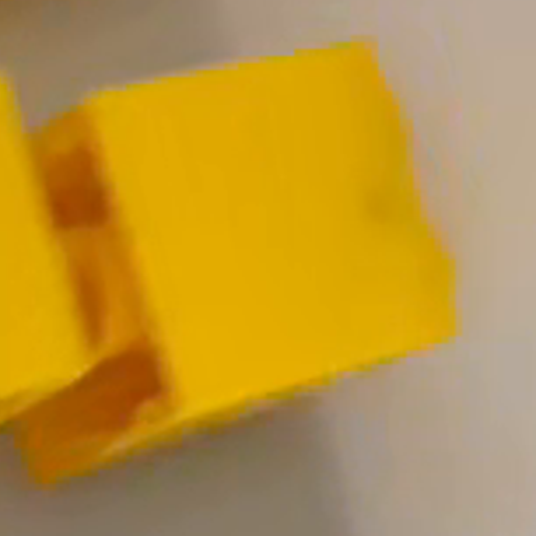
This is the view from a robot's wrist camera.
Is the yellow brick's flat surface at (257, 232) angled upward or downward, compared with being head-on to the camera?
Up.
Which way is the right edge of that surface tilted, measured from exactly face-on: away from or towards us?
Away.
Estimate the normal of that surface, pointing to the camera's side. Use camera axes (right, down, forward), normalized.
[0.58, -0.25, -0.78]
